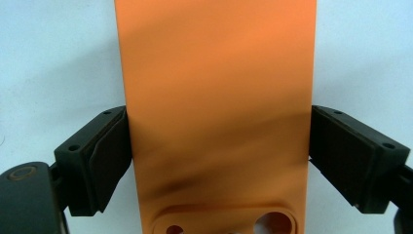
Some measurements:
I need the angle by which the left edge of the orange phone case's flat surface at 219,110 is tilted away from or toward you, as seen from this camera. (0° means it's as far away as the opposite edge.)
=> 3 degrees toward
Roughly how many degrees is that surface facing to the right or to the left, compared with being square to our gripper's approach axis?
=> 0 degrees
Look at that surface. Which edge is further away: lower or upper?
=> Lower
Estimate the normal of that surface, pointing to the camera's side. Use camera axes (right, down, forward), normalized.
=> (0.00, 0.21, -0.98)
